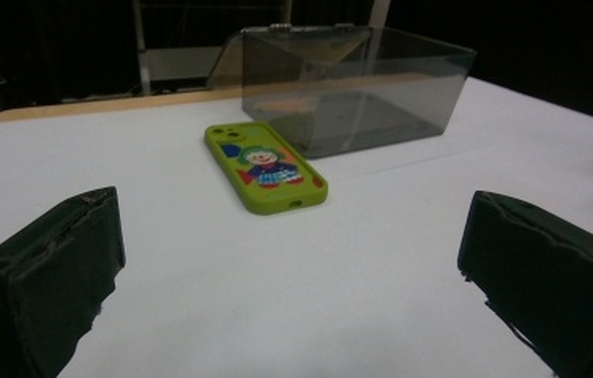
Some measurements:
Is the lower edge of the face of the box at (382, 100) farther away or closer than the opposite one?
Farther away
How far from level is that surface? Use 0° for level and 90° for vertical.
89°
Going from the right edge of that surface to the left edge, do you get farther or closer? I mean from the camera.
Closer
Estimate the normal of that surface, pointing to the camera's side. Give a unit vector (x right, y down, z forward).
[0.50, 0.54, -0.67]
